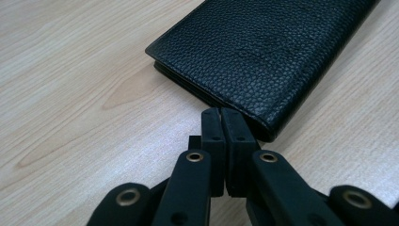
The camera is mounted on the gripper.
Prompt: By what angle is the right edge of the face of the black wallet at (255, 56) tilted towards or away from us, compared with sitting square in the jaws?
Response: 9 deg towards

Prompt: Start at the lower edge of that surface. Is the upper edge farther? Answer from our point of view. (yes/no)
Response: yes

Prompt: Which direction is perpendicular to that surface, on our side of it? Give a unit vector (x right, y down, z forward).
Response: (-0.16, -0.45, -0.88)

